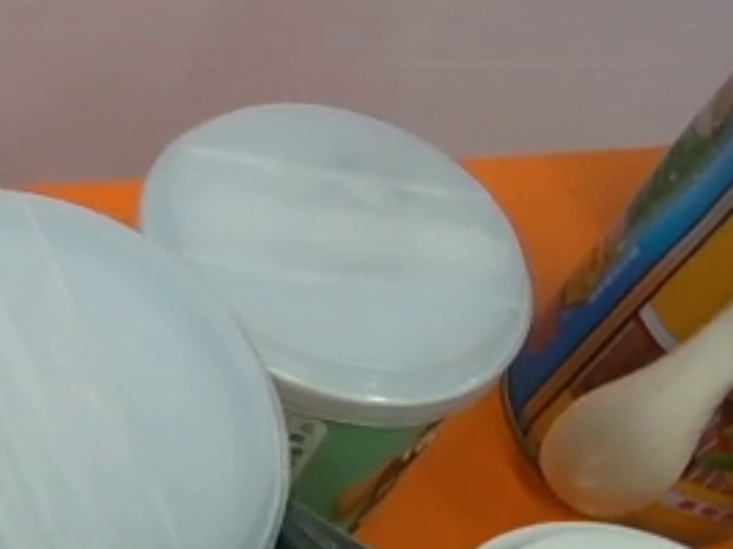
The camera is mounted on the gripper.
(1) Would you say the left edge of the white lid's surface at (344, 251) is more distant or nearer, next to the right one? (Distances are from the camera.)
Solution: nearer
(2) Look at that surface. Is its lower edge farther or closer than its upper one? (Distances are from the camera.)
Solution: closer
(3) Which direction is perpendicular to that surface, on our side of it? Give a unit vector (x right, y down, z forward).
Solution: x=0.38, y=-0.63, z=-0.68
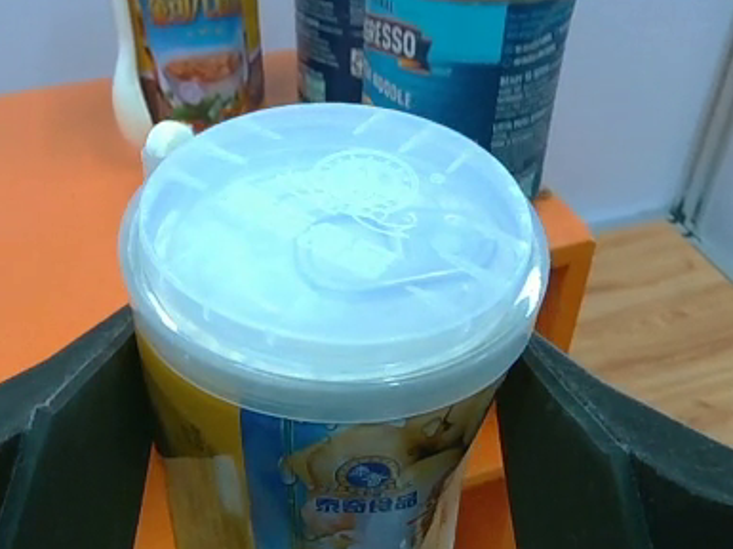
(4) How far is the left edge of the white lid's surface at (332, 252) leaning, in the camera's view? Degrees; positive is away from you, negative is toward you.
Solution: -2
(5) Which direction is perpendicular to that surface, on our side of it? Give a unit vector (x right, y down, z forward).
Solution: x=0.06, y=-0.69, z=-0.72
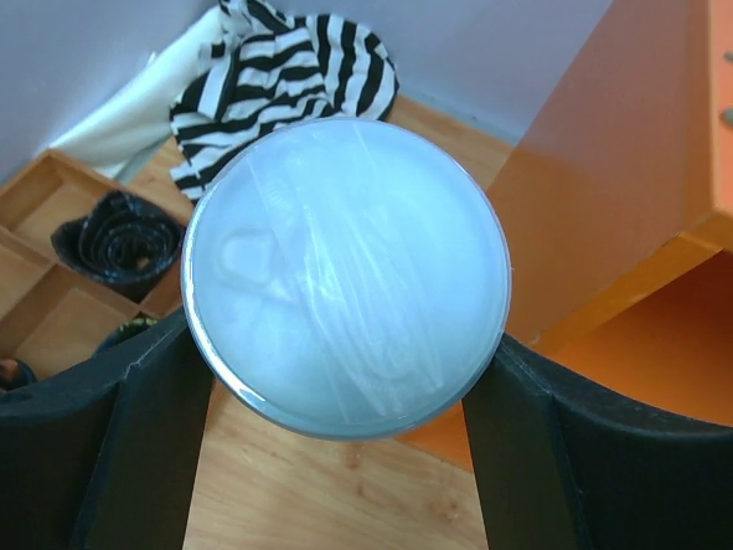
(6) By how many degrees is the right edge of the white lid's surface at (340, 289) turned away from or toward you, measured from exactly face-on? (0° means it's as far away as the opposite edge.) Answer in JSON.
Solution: {"direction": "away", "degrees": 5}
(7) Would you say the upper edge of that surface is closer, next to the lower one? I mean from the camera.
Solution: no
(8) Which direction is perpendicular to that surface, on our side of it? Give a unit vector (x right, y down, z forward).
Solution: x=0.13, y=-0.27, z=-0.95
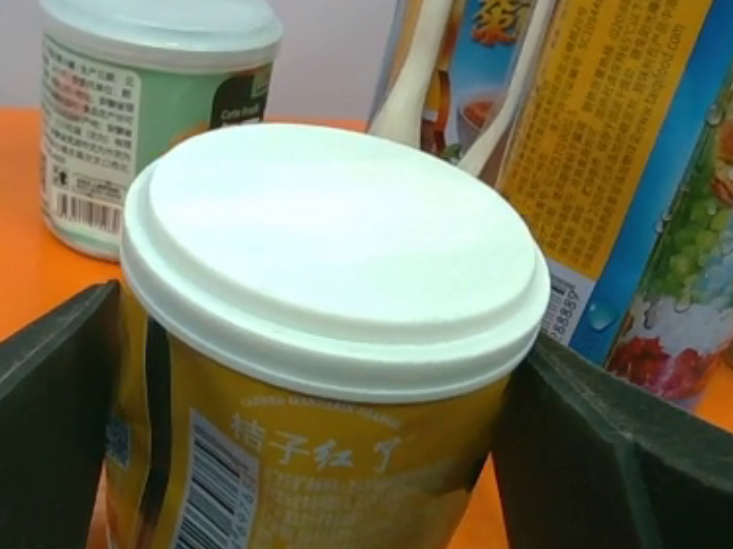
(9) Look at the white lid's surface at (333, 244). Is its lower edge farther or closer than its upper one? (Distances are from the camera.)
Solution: closer
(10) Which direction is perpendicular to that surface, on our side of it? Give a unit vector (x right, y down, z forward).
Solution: x=0.21, y=-0.84, z=-0.51
